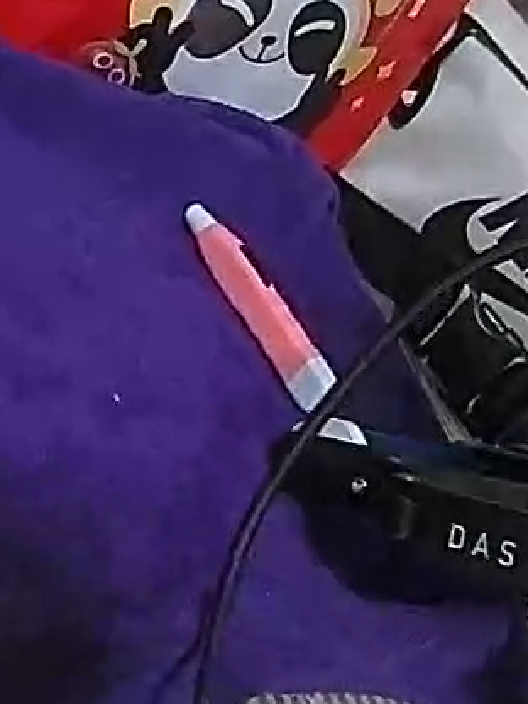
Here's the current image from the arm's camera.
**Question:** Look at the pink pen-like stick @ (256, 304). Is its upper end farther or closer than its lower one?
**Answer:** farther

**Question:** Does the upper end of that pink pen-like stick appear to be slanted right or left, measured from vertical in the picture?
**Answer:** left

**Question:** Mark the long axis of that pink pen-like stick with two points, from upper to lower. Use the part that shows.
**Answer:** (186, 210) and (322, 400)

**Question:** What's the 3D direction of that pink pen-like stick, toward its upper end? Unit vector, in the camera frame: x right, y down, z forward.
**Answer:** [-0.57, -0.77, 0.29]

